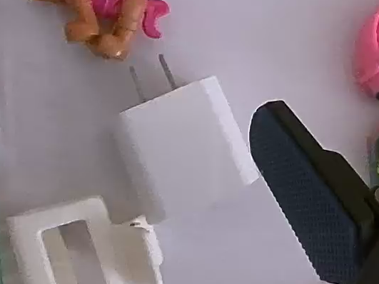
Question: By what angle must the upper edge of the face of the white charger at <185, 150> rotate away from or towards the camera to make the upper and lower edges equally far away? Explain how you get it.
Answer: Normal (right, down, forward): x=0.14, y=-0.02, z=-0.99
Result: 0°

